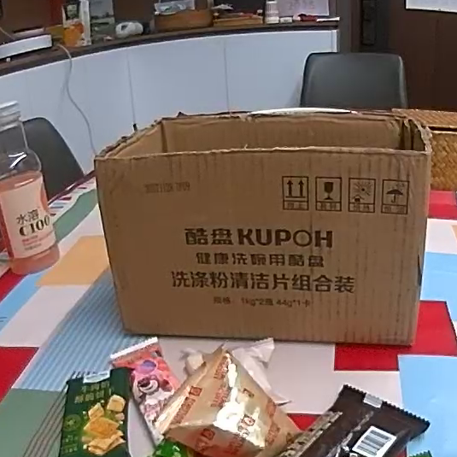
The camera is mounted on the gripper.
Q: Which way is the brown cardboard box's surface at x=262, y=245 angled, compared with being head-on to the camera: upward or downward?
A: Down
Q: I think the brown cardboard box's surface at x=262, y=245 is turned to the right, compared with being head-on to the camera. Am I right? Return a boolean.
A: False
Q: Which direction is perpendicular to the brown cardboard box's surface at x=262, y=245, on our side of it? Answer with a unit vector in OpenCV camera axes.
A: (-0.24, 0.39, -0.89)
